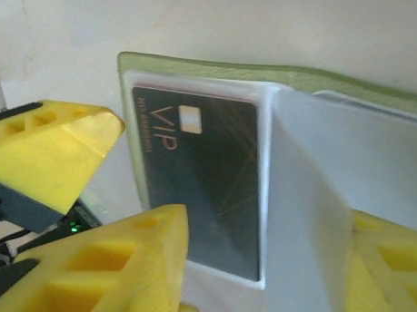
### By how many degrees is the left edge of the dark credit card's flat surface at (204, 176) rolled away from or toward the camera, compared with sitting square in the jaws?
Away from the camera by 23 deg.

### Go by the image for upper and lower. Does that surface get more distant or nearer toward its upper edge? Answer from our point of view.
Nearer.

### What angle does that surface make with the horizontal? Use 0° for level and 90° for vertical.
20 deg.

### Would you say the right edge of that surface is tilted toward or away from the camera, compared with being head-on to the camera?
Toward the camera.

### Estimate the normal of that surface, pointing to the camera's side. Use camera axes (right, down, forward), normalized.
(-0.49, 0.49, -0.72)

